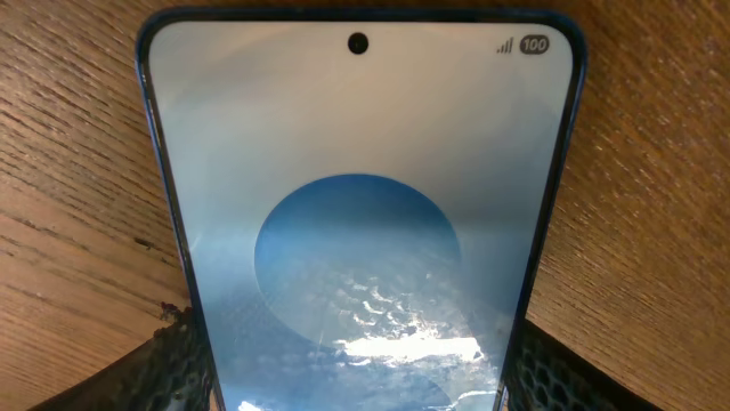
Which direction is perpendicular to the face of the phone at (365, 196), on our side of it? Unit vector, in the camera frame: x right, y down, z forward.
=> (0.00, 0.42, -0.91)
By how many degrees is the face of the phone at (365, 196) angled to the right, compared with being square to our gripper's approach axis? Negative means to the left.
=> 0
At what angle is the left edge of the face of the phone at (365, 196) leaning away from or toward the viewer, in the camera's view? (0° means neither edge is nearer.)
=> 0°
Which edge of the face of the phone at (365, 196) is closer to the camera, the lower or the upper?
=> Upper
